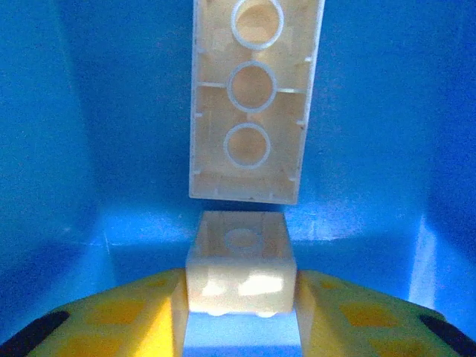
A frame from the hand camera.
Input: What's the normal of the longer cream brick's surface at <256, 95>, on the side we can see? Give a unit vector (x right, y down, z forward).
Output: [-0.02, 0.28, -0.96]
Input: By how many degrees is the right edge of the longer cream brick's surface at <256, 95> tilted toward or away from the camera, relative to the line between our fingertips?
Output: 0°
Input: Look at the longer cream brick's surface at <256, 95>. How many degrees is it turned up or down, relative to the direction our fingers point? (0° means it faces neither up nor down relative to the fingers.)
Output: Up by 11°
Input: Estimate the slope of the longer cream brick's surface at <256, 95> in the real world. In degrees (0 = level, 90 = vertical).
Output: 2°
